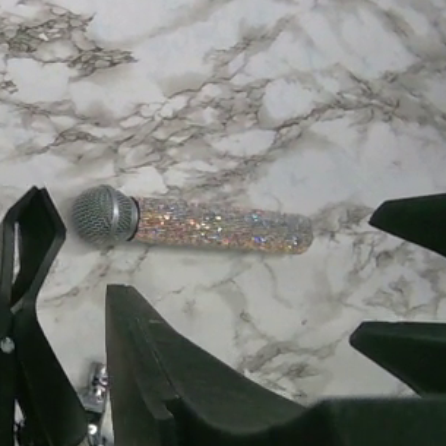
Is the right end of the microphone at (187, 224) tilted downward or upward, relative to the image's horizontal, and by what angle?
5 deg downward
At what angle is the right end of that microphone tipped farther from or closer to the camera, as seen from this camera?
36 deg farther from the camera
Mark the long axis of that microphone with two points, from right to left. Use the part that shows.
(312, 235) and (71, 214)
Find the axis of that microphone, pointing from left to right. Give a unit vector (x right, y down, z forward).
x=0.78, y=0.08, z=0.62
